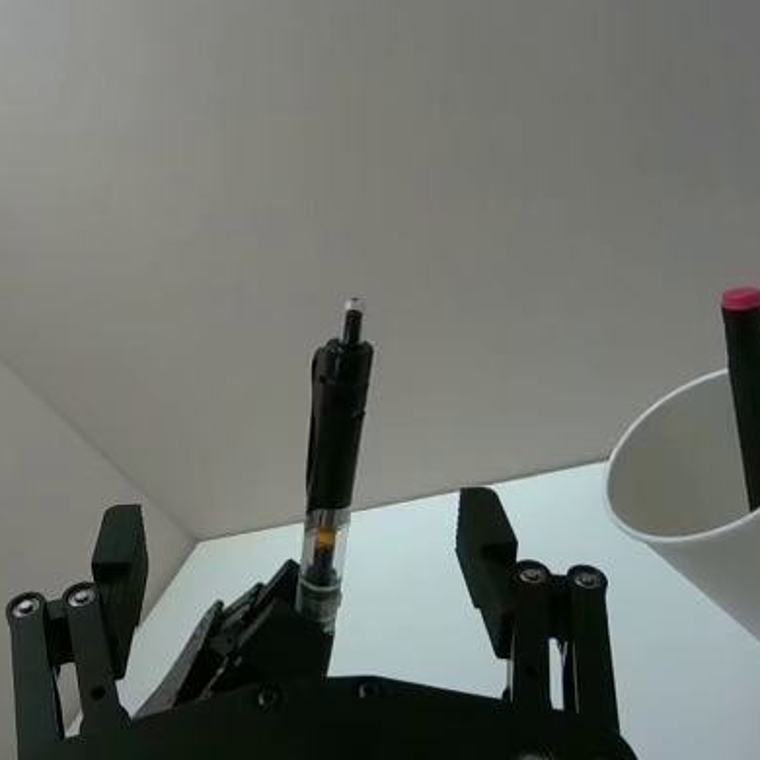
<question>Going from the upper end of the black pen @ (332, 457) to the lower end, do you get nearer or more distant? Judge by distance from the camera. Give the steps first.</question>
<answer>Ends: lower (312, 628); upper (350, 298)
Axis, upper to lower (right, down, forward): x=-0.12, y=0.91, z=0.39
Result: More distant</answer>
